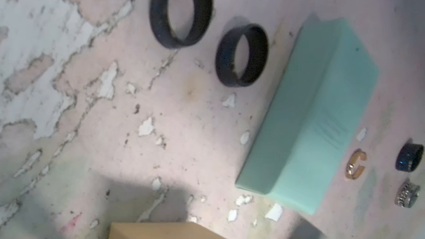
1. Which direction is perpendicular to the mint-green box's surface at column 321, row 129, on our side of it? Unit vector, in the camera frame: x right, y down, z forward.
(0.77, 0.13, -0.62)
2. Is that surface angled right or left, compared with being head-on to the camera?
Right.
